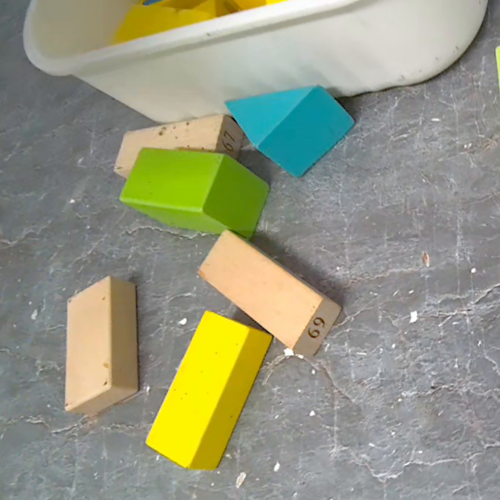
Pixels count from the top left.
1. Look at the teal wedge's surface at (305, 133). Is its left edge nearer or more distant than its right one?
Nearer
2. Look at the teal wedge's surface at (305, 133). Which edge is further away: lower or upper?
Lower
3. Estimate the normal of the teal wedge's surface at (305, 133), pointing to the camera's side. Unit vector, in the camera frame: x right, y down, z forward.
(0.31, 0.61, -0.73)
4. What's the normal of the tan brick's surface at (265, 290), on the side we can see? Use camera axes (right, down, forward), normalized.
(-0.69, -0.36, -0.63)
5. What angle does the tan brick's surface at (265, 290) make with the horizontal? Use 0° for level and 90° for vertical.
1 deg
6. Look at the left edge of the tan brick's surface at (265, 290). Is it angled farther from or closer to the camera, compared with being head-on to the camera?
Farther
